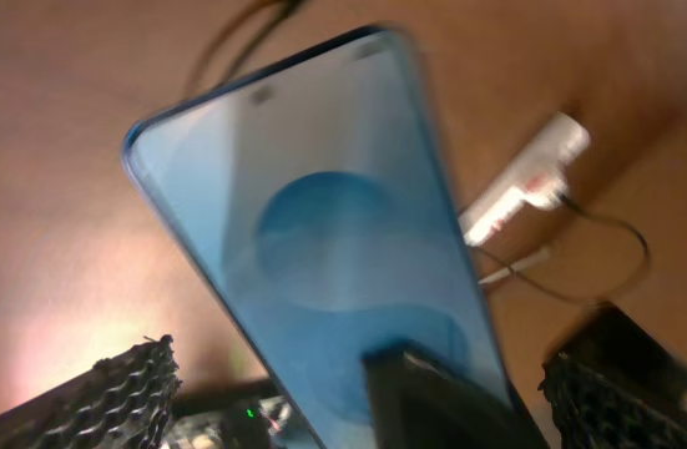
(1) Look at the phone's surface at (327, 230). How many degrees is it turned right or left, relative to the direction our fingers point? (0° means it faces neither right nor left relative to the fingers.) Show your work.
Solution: Normal (right, down, forward): [0.05, 0.42, -0.91]
Fingers: [0.06, -0.44, 0.90]
Result: Right by 6°
